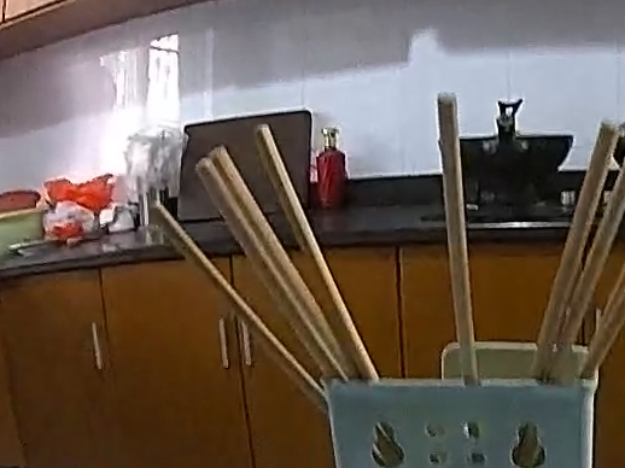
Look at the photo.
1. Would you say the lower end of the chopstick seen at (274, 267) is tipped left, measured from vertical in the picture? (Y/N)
N
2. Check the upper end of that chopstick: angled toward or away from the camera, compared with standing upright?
toward the camera
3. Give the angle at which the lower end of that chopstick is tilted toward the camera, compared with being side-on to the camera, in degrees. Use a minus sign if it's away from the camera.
-25
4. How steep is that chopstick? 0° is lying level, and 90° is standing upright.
59°
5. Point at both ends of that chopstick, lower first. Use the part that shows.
(342, 379) and (210, 153)
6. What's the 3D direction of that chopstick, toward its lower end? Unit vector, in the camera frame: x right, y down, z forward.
x=0.44, y=0.80, z=0.40
